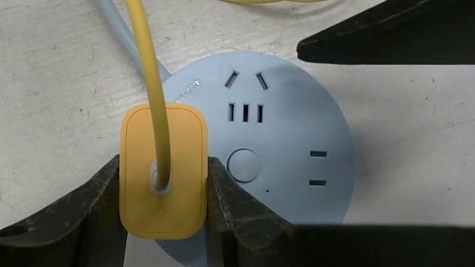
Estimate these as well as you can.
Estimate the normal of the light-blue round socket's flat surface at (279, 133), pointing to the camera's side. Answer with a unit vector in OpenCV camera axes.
x=0.17, y=-0.03, z=-0.99

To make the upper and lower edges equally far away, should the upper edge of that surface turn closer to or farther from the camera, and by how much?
turn it 2 deg closer to the camera

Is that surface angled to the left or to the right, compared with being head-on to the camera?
right

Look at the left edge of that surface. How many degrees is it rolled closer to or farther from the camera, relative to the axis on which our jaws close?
2 deg closer

